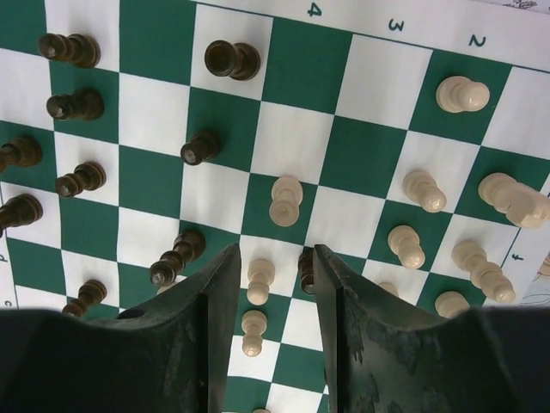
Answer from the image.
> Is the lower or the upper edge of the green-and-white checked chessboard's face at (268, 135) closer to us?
the upper edge
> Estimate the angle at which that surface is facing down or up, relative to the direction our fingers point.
up by 28 deg
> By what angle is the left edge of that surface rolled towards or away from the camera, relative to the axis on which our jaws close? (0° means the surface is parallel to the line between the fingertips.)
away from the camera by 5 deg
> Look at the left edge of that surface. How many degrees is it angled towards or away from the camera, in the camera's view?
away from the camera by 7 deg
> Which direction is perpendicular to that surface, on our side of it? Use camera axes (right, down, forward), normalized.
x=-0.10, y=0.35, z=-0.93
